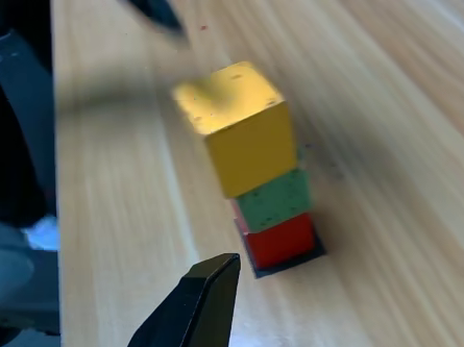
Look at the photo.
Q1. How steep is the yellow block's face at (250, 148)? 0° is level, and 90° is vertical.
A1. 89 degrees

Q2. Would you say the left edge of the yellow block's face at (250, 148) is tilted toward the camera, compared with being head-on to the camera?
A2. Yes

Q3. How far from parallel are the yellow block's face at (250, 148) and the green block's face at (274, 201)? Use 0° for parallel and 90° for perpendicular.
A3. 4 degrees

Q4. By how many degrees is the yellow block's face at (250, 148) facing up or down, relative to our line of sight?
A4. 35 degrees down

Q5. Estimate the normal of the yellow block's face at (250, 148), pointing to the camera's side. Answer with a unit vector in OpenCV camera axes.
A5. x=0.32, y=0.57, z=-0.75

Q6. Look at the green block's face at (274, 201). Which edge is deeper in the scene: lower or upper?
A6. The lower edge

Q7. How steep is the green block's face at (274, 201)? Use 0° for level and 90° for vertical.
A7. 88 degrees

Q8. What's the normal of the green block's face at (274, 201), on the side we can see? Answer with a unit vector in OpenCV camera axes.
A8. x=0.25, y=0.60, z=-0.76

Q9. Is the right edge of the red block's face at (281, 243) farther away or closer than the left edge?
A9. Farther away

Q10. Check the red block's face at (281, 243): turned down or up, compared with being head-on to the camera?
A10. Down

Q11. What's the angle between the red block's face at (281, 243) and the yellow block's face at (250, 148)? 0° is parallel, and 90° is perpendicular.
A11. 5 degrees

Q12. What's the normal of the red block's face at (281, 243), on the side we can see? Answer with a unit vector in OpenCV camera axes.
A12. x=0.25, y=0.61, z=-0.75

